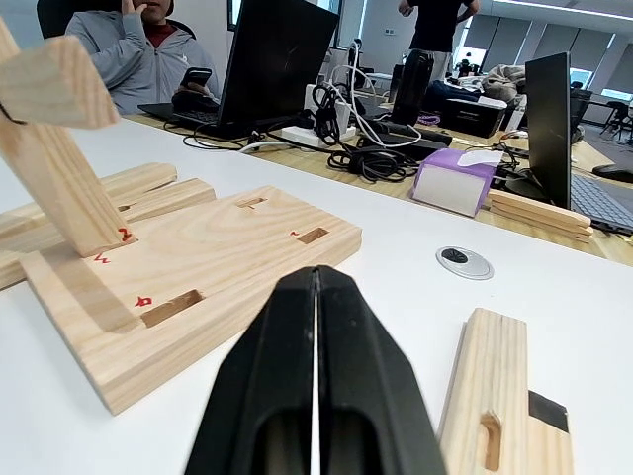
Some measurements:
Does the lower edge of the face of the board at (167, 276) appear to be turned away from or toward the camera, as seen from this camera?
Toward.
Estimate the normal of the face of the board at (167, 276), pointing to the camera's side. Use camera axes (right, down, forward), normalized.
(0.11, -0.86, -0.51)
